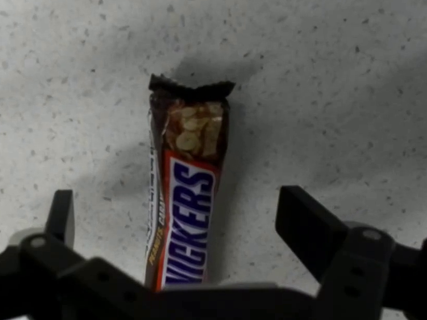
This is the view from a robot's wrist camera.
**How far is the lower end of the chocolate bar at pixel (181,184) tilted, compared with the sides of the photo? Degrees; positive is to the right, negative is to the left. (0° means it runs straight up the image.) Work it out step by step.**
Ends: lower (170,293); upper (192,76)
Result: -6

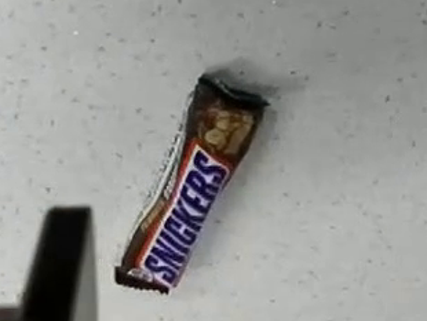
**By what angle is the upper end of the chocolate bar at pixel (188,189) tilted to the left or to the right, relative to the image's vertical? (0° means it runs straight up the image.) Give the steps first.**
Ends: upper (239,86); lower (137,292)
Result: 26 degrees right.

